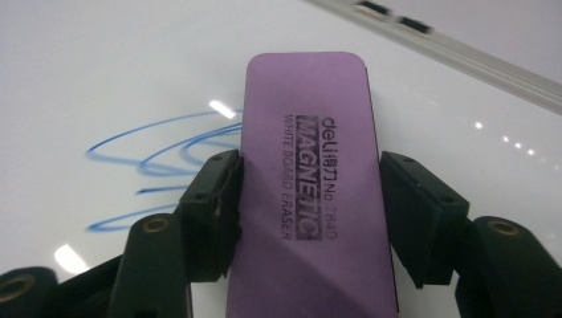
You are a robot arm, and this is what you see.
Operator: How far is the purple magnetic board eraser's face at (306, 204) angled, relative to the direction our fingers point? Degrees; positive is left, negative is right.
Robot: 4
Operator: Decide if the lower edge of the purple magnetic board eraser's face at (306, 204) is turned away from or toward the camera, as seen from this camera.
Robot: Toward.
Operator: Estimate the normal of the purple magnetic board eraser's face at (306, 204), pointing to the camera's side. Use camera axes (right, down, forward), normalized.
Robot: (-0.04, -0.35, -0.94)
